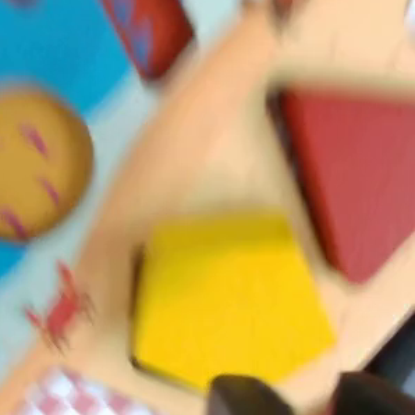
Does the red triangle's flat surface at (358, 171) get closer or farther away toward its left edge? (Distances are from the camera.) closer
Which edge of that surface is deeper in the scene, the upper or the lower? lower
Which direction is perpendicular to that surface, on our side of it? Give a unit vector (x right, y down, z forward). (0.19, 0.19, -0.96)
